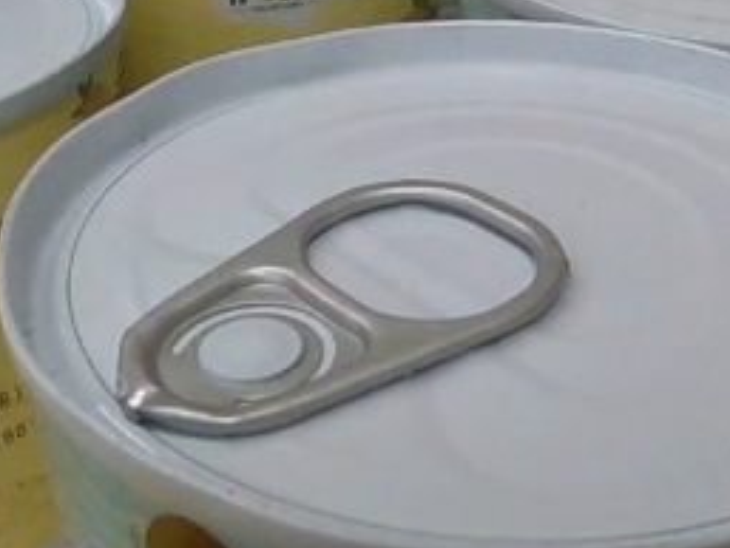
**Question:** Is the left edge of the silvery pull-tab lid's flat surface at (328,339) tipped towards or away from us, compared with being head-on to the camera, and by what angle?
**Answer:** 6 degrees away

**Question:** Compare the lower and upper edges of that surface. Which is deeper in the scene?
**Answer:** Upper

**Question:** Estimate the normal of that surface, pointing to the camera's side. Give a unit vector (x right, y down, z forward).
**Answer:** x=-0.04, y=-0.85, z=-0.52

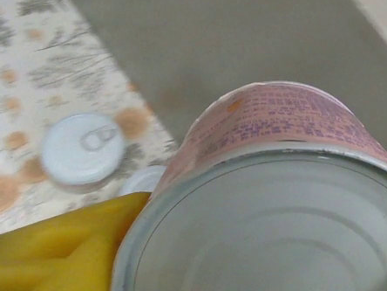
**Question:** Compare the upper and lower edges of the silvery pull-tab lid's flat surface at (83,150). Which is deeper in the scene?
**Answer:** Upper

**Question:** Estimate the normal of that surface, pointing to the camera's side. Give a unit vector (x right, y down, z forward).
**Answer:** x=0.24, y=-0.25, z=-0.94

